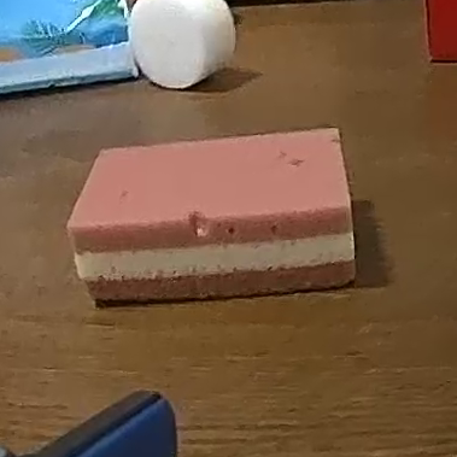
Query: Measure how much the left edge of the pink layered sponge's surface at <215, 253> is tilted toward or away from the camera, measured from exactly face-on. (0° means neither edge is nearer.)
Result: Away from the camera by 4°.
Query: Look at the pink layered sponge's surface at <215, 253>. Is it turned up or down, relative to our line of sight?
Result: Down.
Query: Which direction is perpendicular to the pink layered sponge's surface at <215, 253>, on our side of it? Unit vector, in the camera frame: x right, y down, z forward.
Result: (-0.05, 0.40, -0.91)
